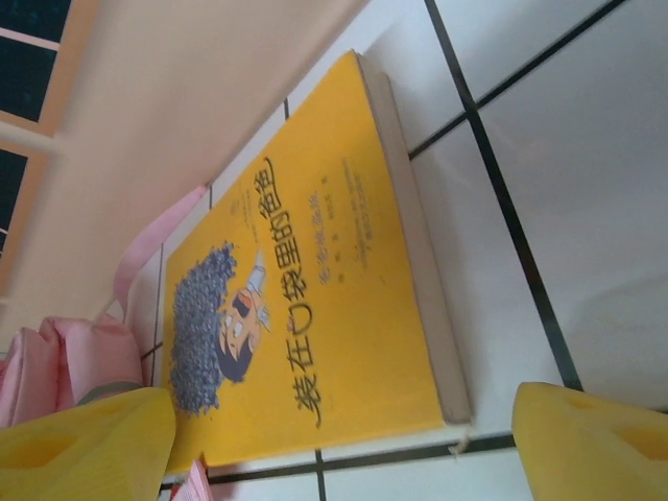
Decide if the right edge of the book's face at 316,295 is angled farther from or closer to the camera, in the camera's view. Closer.
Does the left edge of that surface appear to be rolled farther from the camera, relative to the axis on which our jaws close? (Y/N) Y
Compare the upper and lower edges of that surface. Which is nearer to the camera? Lower.
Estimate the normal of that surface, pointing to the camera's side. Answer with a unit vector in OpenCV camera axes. (-0.76, -0.20, -0.62)
